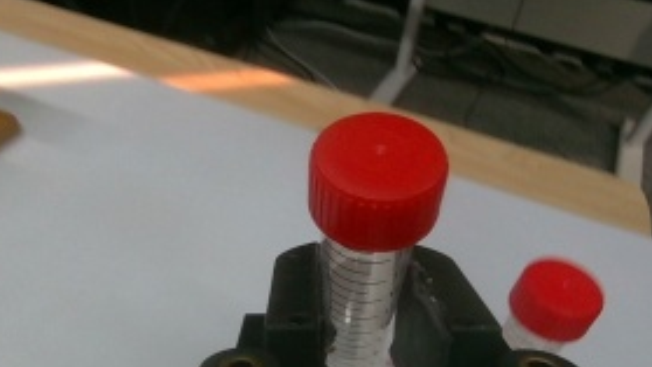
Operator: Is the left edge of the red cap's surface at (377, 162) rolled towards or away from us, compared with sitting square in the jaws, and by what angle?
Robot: 3° away
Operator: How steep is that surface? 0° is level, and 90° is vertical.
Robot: 15°
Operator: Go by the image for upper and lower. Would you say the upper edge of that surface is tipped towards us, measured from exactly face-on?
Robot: no
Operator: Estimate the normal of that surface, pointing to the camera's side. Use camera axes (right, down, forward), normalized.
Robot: x=-0.01, y=-0.61, z=-0.79
